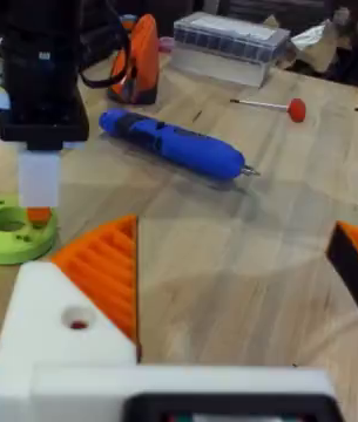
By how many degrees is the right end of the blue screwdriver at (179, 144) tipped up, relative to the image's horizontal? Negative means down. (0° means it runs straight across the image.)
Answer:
-21
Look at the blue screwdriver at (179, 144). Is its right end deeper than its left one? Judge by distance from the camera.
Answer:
No.
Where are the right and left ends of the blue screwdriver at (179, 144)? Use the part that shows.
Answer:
(258, 175) and (101, 115)
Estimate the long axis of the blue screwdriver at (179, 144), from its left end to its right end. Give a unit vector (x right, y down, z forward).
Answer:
x=0.85, y=0.40, z=-0.34
